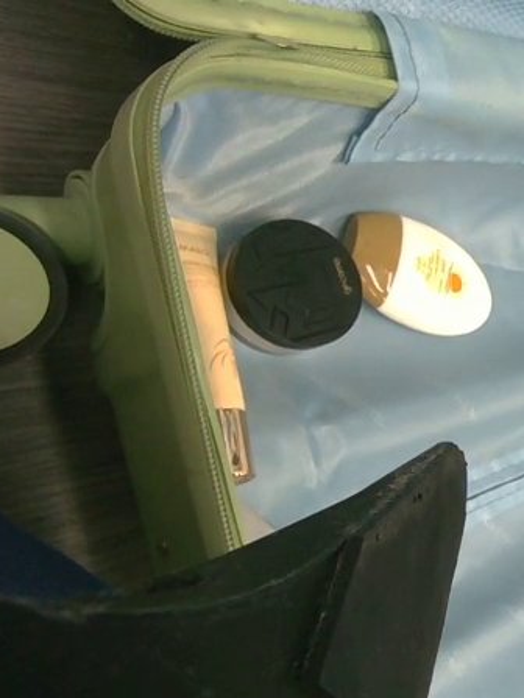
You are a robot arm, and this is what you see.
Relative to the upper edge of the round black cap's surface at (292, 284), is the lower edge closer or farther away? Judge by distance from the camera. closer
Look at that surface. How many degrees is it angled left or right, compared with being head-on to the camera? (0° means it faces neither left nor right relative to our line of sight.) 26 degrees right
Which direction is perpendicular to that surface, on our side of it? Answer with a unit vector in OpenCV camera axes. x=0.39, y=-0.18, z=-0.90
